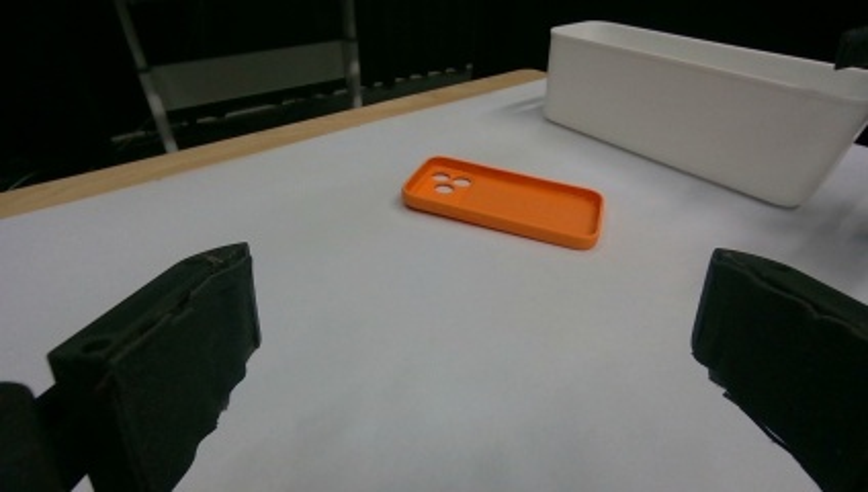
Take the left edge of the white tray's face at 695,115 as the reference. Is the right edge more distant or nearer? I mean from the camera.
Nearer
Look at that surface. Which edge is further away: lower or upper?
Lower
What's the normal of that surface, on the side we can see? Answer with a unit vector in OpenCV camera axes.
x=-0.75, y=0.43, z=-0.50
